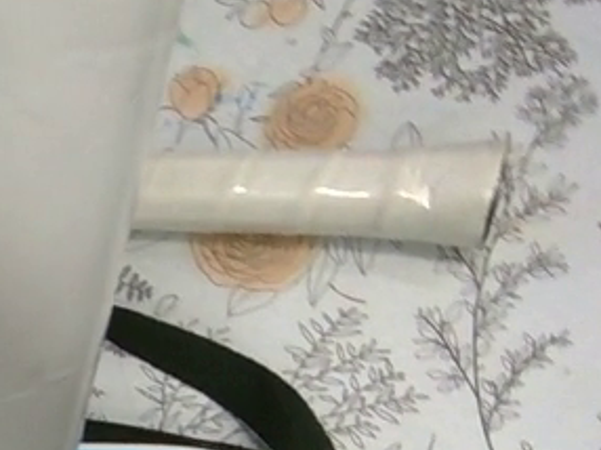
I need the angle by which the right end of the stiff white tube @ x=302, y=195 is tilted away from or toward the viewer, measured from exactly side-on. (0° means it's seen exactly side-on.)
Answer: toward the viewer by 2 degrees
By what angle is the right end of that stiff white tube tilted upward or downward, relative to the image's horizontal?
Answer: 0 degrees
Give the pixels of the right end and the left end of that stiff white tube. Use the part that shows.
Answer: x=498, y=193 and x=137, y=196
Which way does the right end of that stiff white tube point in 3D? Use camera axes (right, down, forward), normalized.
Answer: [1.00, 0.07, -0.04]
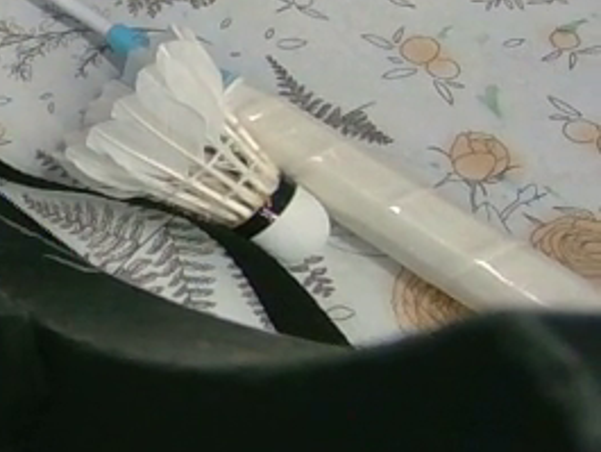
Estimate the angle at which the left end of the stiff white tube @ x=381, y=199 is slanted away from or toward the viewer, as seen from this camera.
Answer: away from the viewer by 4 degrees
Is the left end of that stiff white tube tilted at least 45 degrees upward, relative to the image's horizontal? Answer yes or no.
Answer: no
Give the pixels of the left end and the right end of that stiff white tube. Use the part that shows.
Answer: x=226, y=94 and x=575, y=329
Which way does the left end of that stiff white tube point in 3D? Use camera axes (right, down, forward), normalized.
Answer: [-0.77, -0.64, 0.09]
